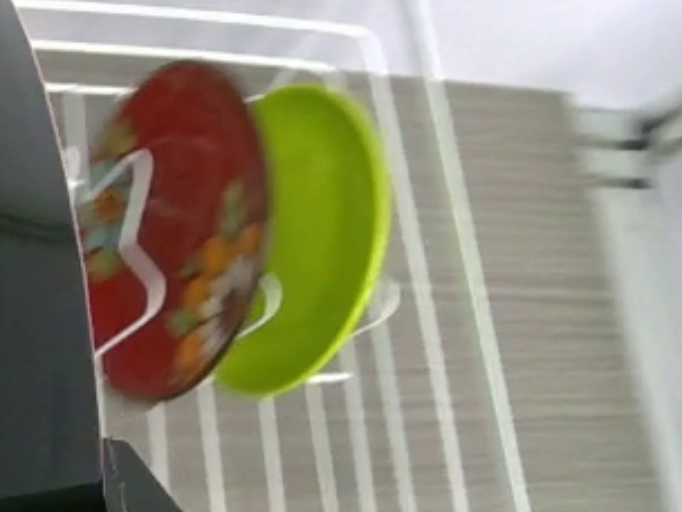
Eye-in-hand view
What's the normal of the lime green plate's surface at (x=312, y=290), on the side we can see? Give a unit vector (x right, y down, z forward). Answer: x=-0.65, y=-0.27, z=-0.71
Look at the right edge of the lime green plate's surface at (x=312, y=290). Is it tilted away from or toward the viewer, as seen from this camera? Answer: Toward the viewer
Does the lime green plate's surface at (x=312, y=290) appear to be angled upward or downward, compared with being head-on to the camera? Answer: Upward
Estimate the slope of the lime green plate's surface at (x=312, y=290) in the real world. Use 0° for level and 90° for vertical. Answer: 68 degrees
